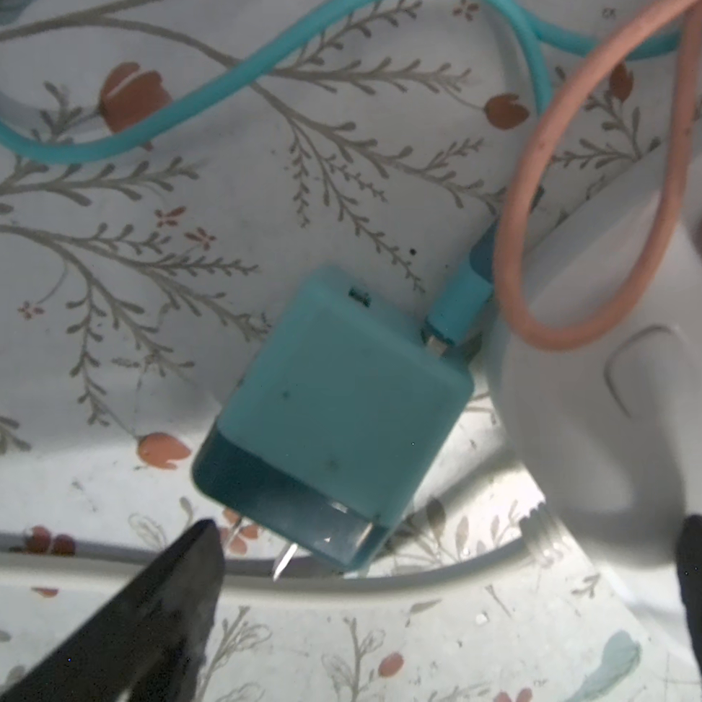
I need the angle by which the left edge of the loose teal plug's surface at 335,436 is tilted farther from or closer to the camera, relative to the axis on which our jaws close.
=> closer by 6°
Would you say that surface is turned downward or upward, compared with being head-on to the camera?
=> down
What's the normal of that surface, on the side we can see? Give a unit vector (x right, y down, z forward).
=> x=-0.08, y=0.32, z=-0.95
